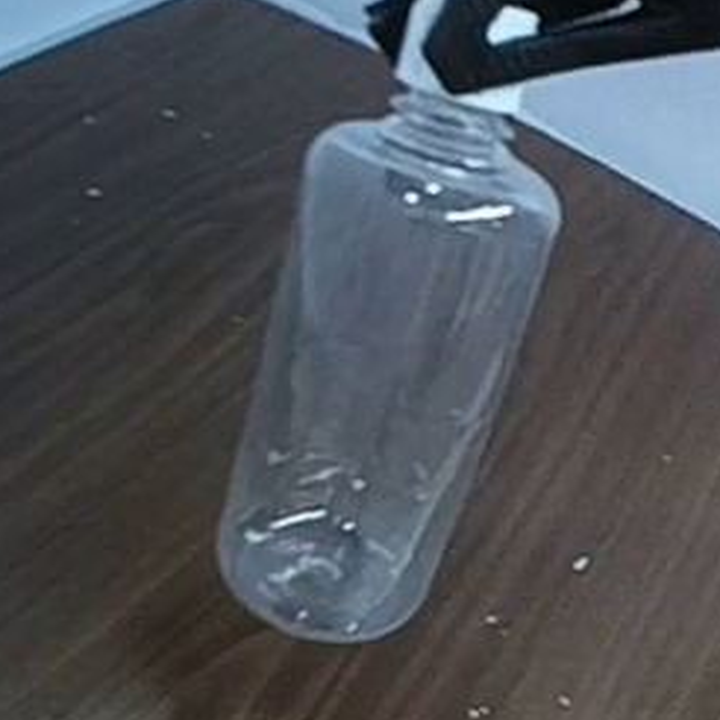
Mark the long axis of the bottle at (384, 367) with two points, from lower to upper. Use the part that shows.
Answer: (304, 637) and (452, 93)
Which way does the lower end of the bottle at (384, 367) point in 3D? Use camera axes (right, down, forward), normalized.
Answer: (-0.23, 0.87, 0.43)
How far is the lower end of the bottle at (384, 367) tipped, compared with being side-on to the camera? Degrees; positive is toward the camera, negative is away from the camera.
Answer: -28
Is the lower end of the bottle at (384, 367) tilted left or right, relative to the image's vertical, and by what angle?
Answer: Left by 15°
